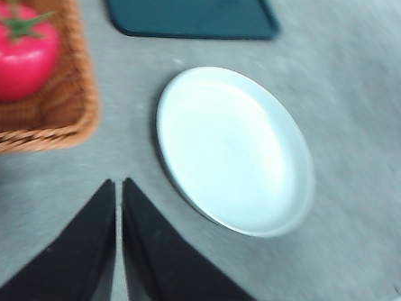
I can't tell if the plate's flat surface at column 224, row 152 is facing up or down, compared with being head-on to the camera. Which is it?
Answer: Up.
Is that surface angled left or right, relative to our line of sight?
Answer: Right.
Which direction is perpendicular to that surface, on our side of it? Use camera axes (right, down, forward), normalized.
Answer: x=0.55, y=-0.37, z=-0.75
